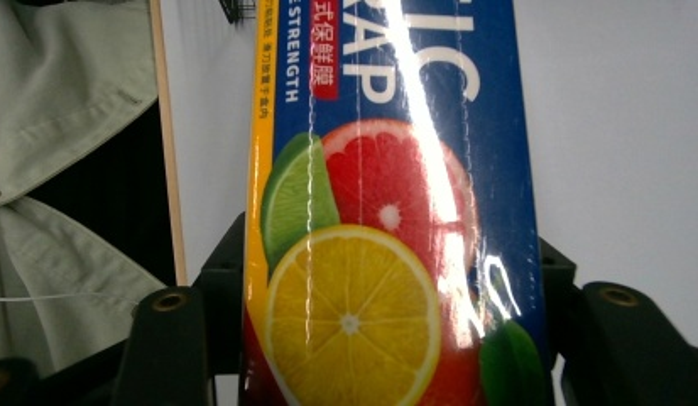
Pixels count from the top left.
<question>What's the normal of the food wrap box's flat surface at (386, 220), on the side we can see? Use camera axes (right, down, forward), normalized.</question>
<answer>x=0.00, y=-0.21, z=-0.98</answer>
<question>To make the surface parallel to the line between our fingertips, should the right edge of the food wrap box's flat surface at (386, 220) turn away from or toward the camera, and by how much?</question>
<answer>Turn it 2 deg away from the camera</answer>
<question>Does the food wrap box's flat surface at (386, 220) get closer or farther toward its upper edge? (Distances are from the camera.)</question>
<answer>Farther</answer>
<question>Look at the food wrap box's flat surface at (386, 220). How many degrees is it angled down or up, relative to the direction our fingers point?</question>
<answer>30 deg up</answer>
